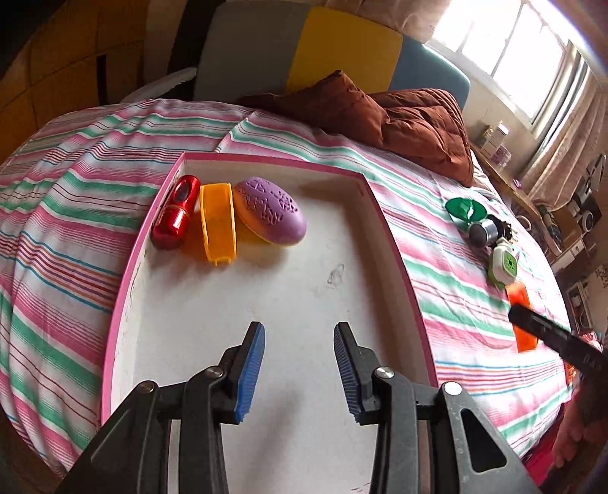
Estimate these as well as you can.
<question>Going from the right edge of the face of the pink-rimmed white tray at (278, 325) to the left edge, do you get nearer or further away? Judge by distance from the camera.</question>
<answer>nearer</answer>
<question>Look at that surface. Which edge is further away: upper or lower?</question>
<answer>upper</answer>
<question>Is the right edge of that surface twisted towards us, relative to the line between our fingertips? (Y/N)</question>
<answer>N</answer>
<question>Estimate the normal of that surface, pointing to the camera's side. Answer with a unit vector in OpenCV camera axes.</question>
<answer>[0.24, -0.61, -0.76]</answer>
